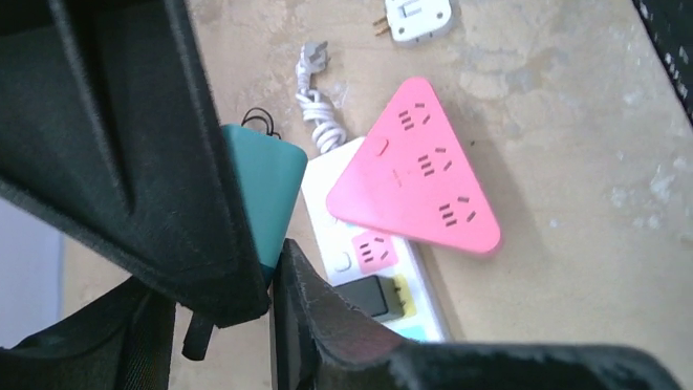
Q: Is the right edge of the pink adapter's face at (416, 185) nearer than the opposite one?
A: yes
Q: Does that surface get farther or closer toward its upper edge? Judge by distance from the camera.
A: farther
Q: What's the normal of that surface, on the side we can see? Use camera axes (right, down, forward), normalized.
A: (-0.33, -0.21, -0.92)
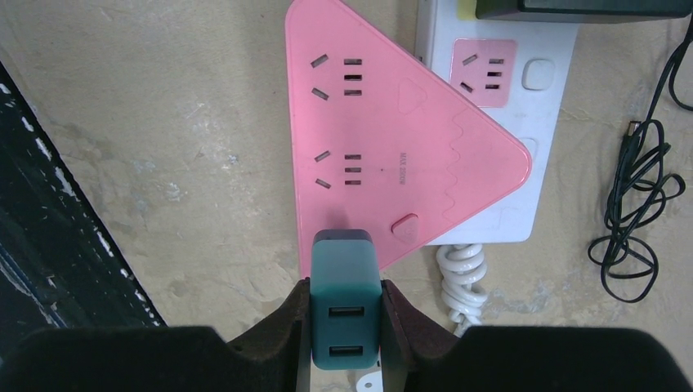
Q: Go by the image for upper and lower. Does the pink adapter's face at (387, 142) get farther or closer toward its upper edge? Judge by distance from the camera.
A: closer
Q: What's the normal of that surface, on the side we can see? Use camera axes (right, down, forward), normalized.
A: (-0.08, 0.39, -0.92)
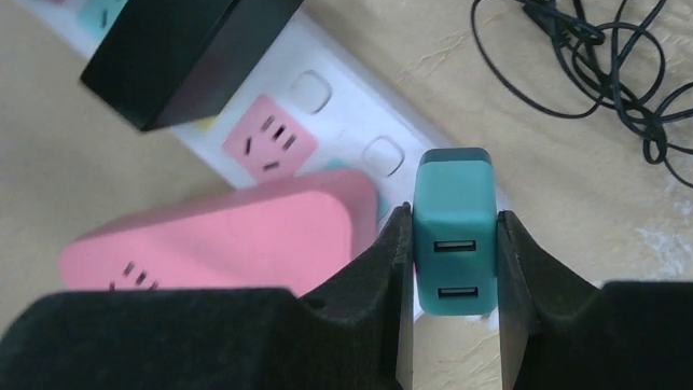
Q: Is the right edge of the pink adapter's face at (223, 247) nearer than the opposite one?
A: yes
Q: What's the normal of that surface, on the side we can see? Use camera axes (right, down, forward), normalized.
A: (-0.34, 0.29, -0.89)
